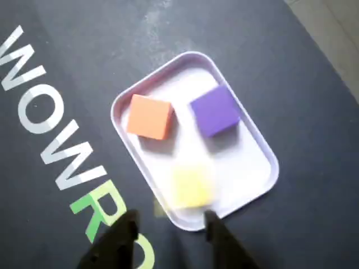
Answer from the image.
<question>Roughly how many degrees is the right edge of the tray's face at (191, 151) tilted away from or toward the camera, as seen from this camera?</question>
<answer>1° toward</answer>
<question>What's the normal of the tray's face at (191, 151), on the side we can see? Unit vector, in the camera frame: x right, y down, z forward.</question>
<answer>(-0.08, -0.01, -1.00)</answer>
